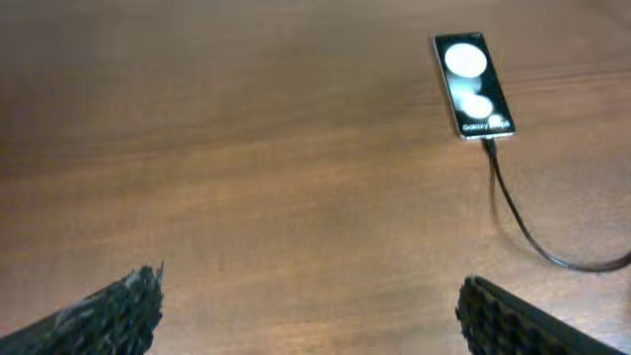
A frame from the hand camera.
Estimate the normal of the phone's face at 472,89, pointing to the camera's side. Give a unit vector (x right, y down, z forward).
[-0.02, -0.36, -0.93]
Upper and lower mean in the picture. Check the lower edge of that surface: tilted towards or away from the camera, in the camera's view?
Towards.
